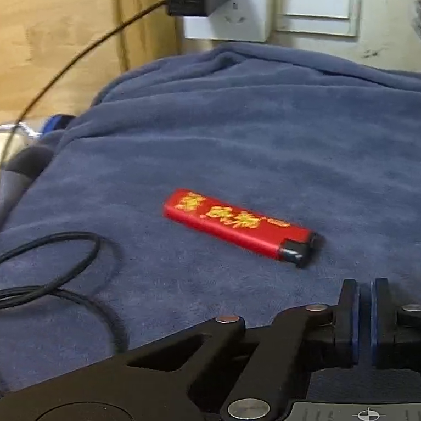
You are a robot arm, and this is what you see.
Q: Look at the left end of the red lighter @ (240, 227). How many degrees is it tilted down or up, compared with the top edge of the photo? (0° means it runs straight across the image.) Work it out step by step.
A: Ends: left (166, 199); right (316, 253)
Result: up by 20 deg
